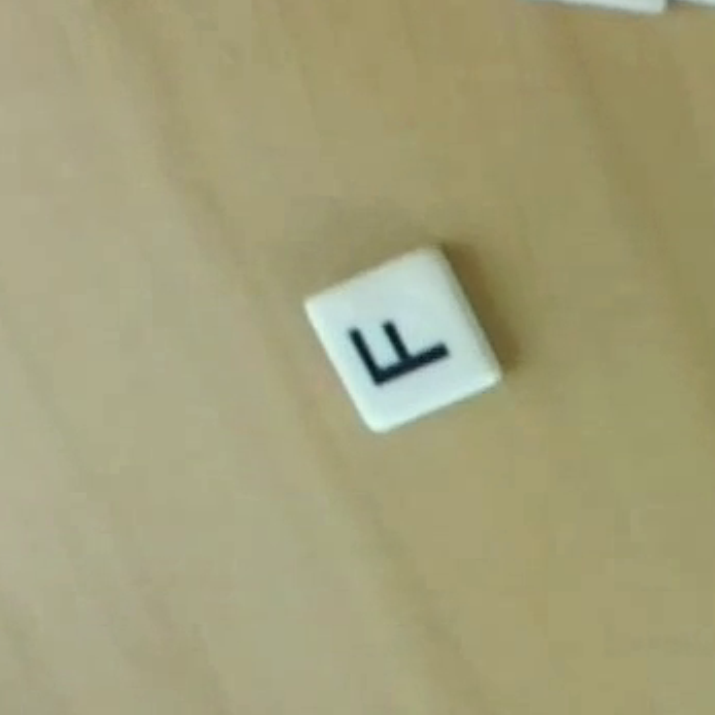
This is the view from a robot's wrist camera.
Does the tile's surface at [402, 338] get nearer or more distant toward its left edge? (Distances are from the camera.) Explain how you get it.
Normal (right, down, forward): (-0.35, 0.20, -0.92)
Result: more distant

